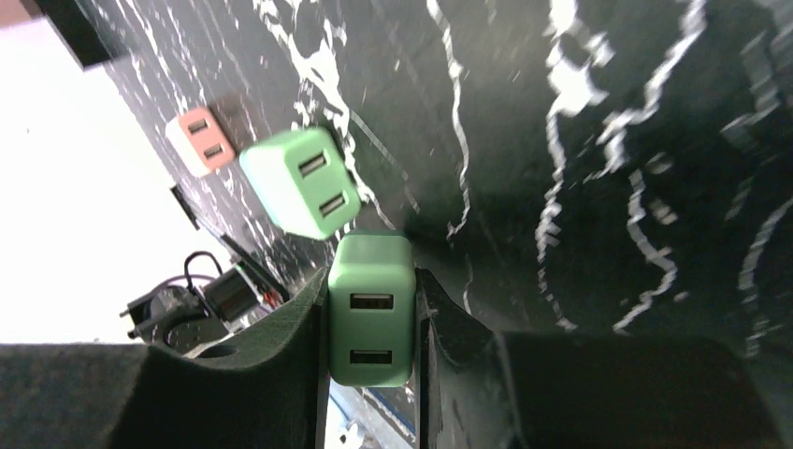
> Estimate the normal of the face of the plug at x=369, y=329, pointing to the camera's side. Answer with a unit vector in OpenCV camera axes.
[0.01, 0.18, -0.98]
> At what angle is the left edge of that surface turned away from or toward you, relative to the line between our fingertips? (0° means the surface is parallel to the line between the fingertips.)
0 degrees
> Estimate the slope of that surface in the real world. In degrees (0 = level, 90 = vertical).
58 degrees
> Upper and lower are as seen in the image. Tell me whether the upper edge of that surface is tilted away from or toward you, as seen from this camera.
Toward me
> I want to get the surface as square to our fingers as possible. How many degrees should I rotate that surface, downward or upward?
Turn it 39 degrees downward
